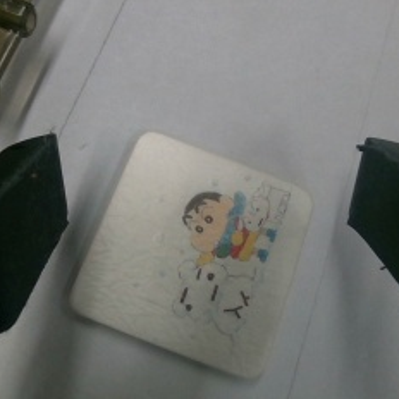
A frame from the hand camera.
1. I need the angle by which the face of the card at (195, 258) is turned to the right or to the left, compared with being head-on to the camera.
right by 3°
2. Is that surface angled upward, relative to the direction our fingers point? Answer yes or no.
yes
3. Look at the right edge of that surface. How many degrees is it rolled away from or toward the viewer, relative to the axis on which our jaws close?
away by 1°
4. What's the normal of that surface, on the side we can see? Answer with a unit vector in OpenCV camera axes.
x=0.06, y=-0.13, z=-0.99
